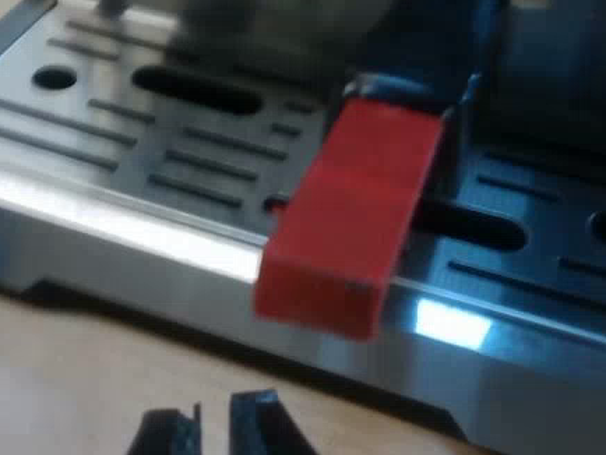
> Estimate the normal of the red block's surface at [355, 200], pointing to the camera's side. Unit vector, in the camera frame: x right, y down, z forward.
x=0.07, y=-0.70, z=-0.71
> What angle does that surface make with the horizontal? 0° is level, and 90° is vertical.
2 degrees
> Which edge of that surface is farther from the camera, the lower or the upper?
Upper
